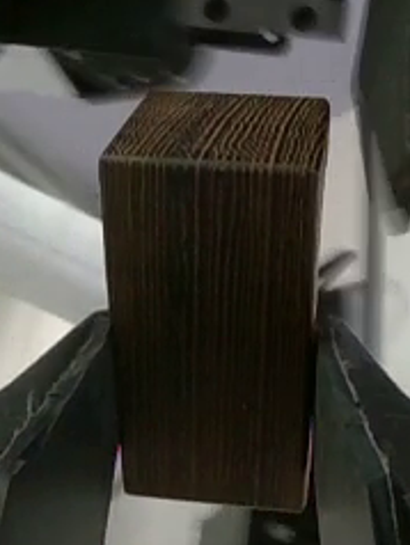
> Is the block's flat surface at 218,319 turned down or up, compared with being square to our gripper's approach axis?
Up
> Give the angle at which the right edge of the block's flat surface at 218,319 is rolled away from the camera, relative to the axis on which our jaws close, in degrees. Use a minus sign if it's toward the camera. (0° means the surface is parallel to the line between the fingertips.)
-7
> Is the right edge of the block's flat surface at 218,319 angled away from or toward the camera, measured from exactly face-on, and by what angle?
11° toward the camera
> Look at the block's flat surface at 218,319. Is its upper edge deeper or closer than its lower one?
Closer
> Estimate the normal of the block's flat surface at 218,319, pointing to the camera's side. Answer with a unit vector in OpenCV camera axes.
[-0.17, 0.51, -0.84]
